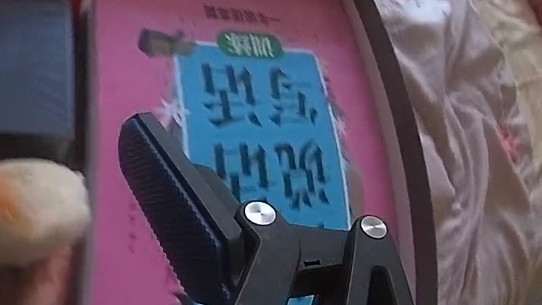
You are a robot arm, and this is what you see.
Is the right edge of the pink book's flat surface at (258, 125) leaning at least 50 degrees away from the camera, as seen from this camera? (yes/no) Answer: No
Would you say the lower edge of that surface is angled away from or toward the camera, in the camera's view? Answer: Toward
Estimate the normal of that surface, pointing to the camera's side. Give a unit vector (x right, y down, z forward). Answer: [0.56, -0.35, -0.75]
